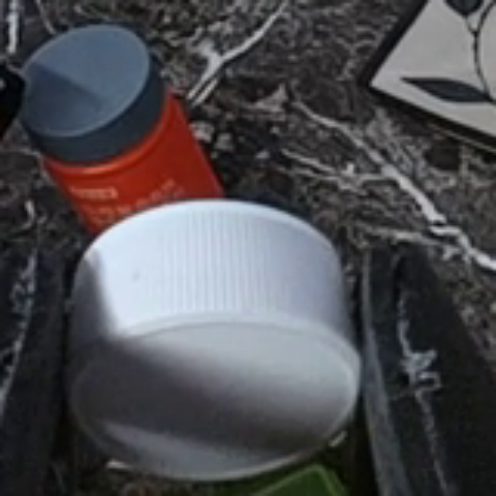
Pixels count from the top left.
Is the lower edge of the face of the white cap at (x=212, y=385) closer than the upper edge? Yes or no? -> No.
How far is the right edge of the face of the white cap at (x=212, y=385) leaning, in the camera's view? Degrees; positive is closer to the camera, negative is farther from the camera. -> -7
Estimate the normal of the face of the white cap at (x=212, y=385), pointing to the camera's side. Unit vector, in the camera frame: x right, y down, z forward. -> x=0.11, y=0.66, z=-0.75
